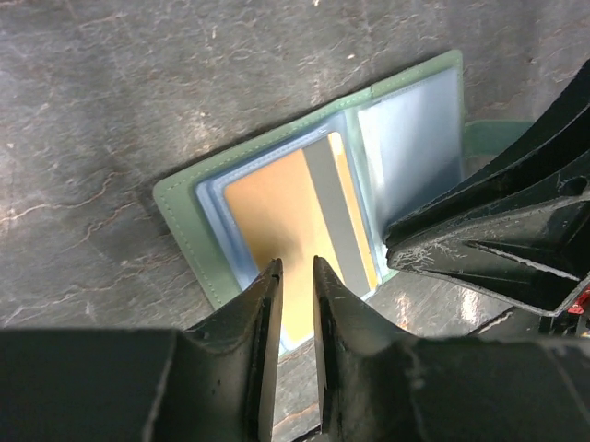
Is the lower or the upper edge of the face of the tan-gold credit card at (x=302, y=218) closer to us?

the upper edge

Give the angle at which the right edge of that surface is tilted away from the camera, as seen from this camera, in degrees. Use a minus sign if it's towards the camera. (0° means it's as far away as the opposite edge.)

32

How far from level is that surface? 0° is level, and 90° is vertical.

2°

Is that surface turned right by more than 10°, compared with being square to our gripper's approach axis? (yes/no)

yes

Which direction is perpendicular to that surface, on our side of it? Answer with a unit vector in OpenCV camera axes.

[0.48, 0.29, -0.83]

